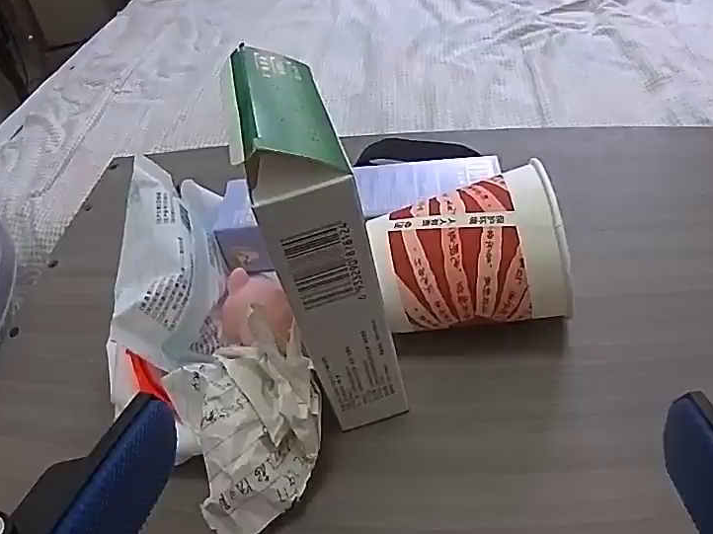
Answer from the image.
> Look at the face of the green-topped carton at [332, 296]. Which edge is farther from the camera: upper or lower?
The lower edge
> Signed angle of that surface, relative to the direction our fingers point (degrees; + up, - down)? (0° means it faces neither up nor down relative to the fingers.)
-26
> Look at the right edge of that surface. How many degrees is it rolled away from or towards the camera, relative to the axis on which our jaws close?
Away from the camera by 19 deg
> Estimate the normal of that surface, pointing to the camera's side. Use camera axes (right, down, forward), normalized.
[0.26, 0.64, -0.72]
